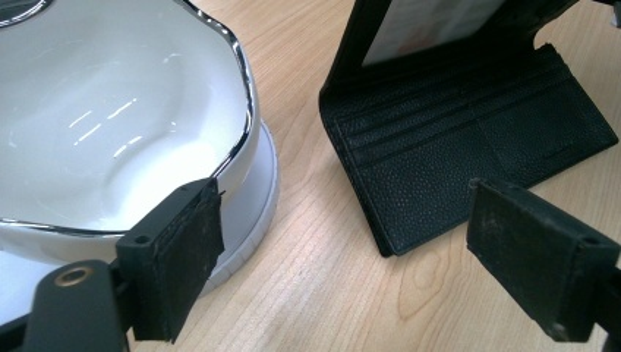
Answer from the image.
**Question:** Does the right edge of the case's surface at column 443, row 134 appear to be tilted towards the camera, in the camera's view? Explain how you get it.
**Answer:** Normal (right, down, forward): (0.17, -0.22, -0.96)
Result: no

